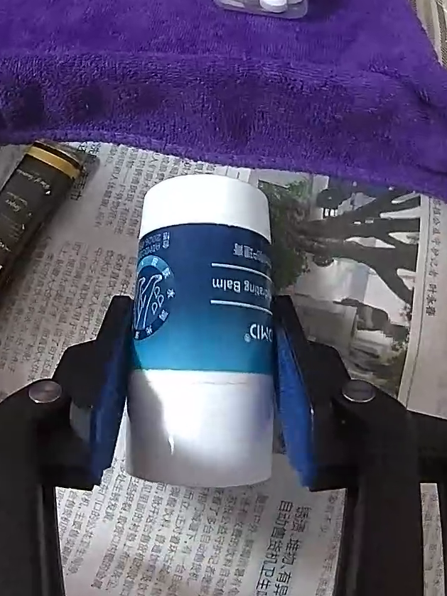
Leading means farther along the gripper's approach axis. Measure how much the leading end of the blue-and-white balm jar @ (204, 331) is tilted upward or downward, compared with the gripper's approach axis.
49 degrees up
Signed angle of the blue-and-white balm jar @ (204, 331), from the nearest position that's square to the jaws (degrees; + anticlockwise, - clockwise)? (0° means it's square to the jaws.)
0
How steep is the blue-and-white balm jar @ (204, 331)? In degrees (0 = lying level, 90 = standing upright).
1 degree
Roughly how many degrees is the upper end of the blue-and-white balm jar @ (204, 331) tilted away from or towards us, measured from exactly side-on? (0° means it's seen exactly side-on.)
10 degrees away
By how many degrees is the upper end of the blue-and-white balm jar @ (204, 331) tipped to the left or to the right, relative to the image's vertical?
0 degrees
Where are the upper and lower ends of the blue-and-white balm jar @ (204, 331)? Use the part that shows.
(204, 174) and (204, 486)
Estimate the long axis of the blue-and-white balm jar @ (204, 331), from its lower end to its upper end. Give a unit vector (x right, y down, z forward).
(-0.02, -0.97, 0.22)
